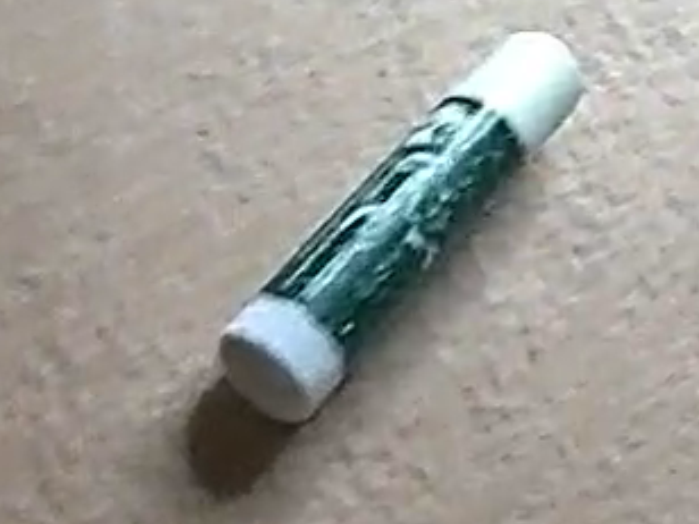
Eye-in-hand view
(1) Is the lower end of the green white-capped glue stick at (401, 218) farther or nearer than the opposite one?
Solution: nearer
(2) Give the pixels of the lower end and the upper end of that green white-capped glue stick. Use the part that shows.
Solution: (240, 394) and (565, 45)
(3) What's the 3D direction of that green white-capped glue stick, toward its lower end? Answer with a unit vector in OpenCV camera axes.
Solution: [-0.58, 0.62, -0.53]
